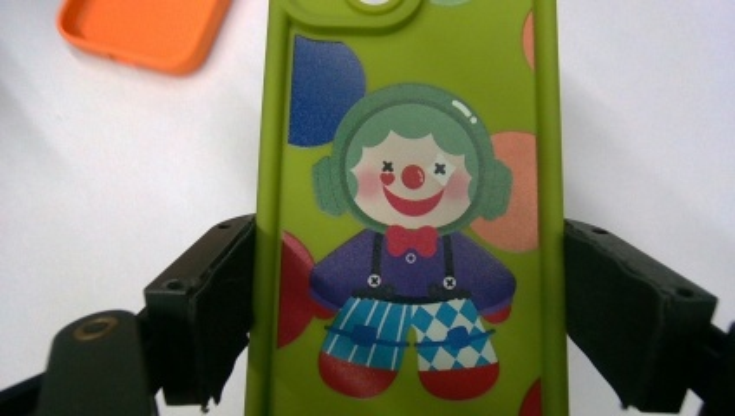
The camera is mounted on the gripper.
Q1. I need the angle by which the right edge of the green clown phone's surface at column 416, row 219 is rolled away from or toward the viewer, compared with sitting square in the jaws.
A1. toward the viewer by 3°

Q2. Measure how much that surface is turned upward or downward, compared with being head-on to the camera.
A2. upward by 4°

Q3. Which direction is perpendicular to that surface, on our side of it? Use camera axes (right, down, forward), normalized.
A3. (-0.04, -0.10, -0.99)

